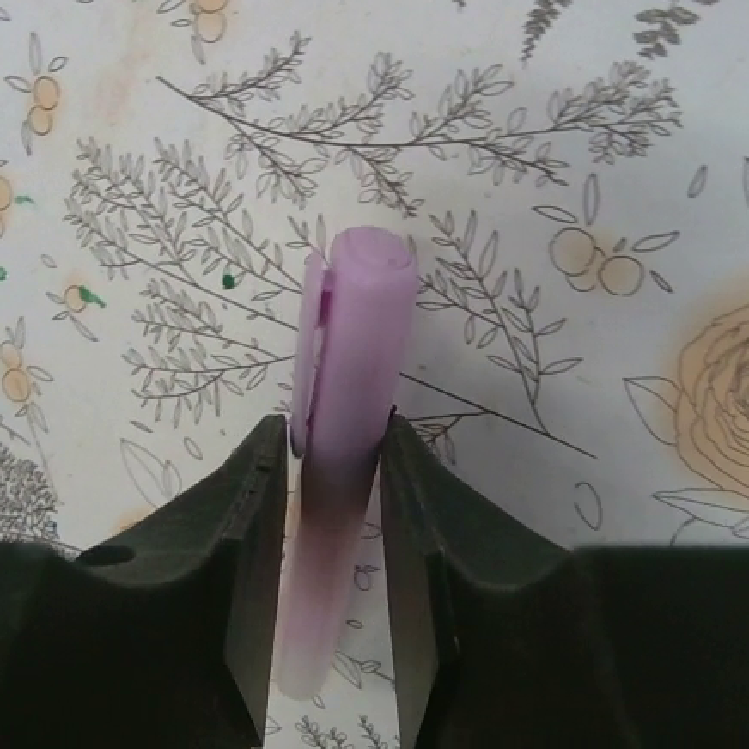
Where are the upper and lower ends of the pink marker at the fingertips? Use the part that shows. 365,226 and 301,699
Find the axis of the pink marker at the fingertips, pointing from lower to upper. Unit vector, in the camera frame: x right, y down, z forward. x=0.13, y=-0.83, z=-0.53
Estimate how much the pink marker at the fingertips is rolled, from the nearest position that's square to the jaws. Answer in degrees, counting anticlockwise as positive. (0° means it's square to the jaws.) -7
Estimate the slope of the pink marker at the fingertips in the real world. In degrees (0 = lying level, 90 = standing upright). 14°
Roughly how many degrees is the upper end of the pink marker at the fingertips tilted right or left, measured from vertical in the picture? right by 8°
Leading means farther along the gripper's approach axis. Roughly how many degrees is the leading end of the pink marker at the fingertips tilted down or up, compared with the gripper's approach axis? up by 70°
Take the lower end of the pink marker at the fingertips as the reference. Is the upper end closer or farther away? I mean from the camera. closer
